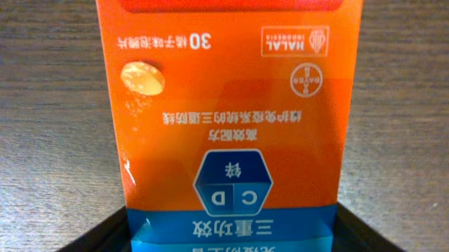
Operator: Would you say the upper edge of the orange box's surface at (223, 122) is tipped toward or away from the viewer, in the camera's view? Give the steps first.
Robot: Normal (right, down, forward): [0.02, 0.20, -0.98]
Result: Toward the viewer
